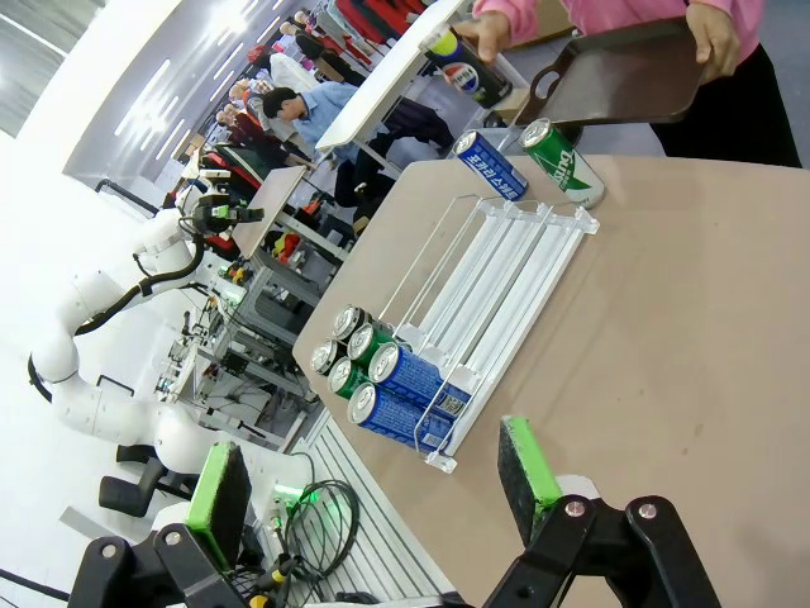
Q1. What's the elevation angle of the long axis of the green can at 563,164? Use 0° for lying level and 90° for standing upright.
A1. 84 deg

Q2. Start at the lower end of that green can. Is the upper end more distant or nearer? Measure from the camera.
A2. nearer

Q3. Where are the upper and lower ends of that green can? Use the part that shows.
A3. 527,126 and 598,202

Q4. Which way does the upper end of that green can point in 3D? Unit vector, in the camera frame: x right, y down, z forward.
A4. (-0.76, -0.51, -0.40)

